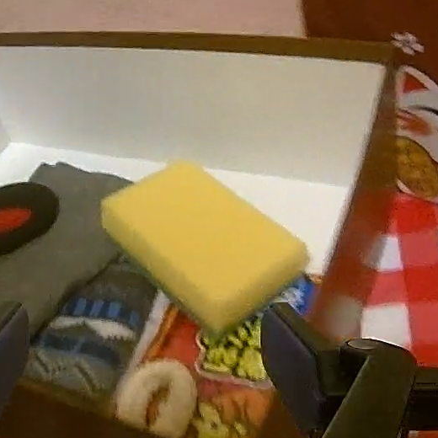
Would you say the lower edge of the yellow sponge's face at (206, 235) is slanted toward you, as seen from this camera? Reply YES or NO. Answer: YES
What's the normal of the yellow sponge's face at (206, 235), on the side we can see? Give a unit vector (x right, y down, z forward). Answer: x=-0.01, y=-0.69, z=-0.72
